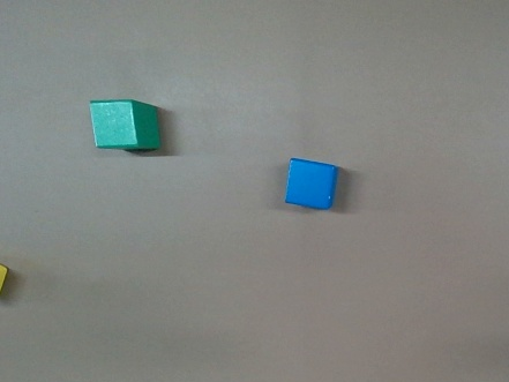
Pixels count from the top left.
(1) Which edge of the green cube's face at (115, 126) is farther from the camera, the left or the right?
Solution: left
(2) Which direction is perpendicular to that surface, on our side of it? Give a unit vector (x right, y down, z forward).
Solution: [-0.26, 0.07, -0.96]
